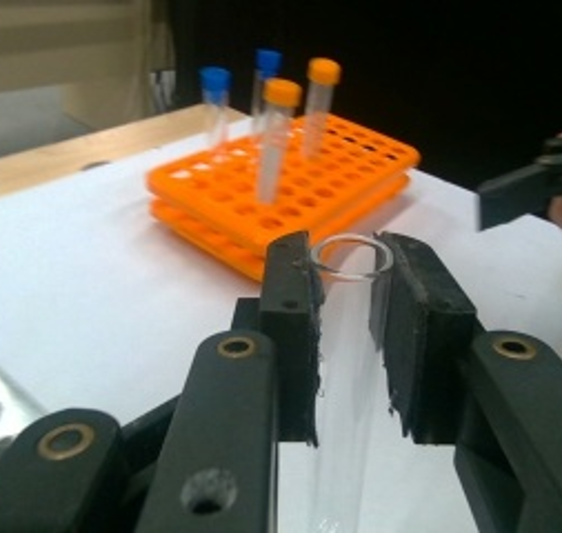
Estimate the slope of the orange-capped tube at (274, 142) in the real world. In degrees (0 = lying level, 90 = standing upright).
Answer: 86 degrees
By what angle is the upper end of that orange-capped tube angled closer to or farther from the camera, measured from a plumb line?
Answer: Farther by 3 degrees
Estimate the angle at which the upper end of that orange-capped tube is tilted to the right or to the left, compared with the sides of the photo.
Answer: Right by 10 degrees
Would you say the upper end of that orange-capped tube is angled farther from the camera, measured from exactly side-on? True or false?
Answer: False
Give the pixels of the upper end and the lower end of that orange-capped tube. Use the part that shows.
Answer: (285, 79) and (263, 202)
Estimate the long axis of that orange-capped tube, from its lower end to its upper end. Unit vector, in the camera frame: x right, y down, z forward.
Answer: (0.17, -0.81, -0.56)
